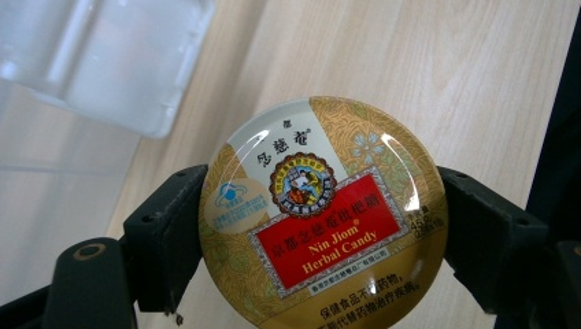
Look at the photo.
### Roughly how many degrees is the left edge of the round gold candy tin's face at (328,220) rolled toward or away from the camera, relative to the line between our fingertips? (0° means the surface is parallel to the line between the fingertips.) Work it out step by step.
Normal (right, down, forward): (-0.03, -0.02, -1.00)
Line between the fingertips: (1.00, 0.00, 0.00)
Result: 1° away from the camera.

